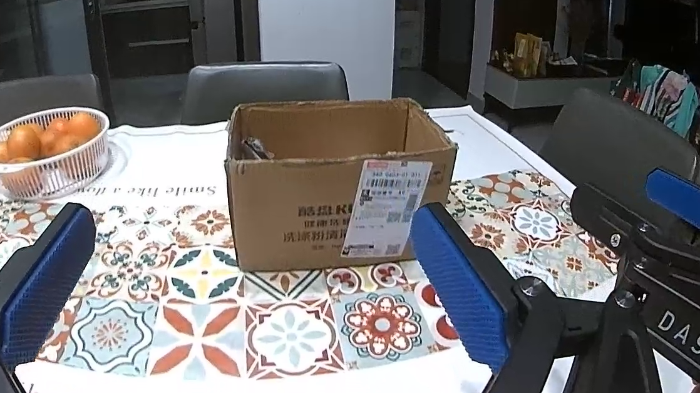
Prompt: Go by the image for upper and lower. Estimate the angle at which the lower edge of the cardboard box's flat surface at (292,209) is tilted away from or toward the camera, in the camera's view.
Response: Away by 38 degrees.

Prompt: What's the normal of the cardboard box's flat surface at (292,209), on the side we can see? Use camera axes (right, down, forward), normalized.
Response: [0.19, 0.58, -0.79]

